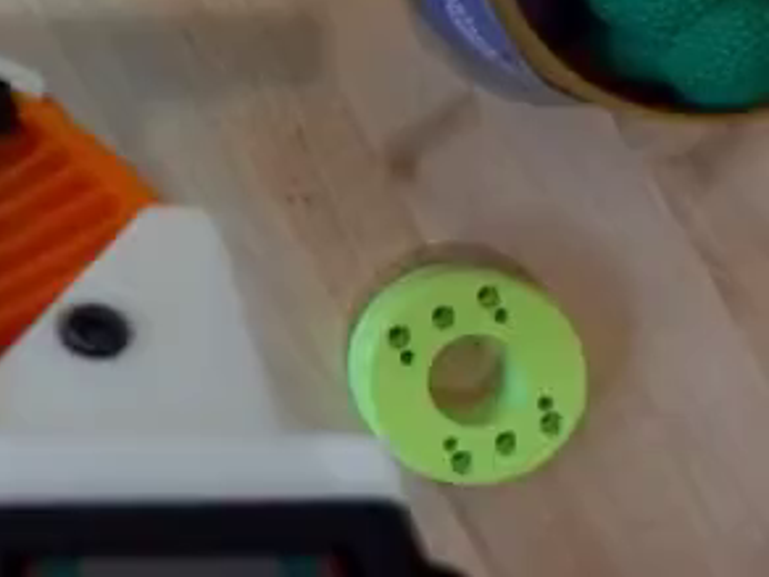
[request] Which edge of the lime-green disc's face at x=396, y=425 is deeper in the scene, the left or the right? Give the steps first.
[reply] Normal (right, down, forward): x=0.34, y=0.18, z=-0.92
Result: right
